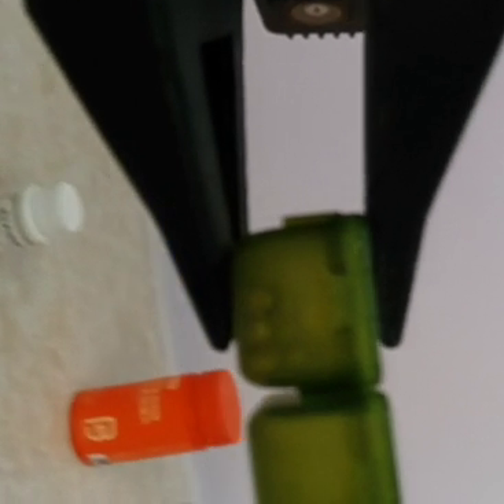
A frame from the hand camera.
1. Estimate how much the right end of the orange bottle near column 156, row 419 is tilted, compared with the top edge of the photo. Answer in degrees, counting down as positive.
-9
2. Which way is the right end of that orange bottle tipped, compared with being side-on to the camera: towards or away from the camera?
Towards
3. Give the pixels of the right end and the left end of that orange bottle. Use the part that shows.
column 240, row 405 and column 71, row 432
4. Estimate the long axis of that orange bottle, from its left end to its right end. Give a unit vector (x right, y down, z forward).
(0.96, -0.19, -0.21)
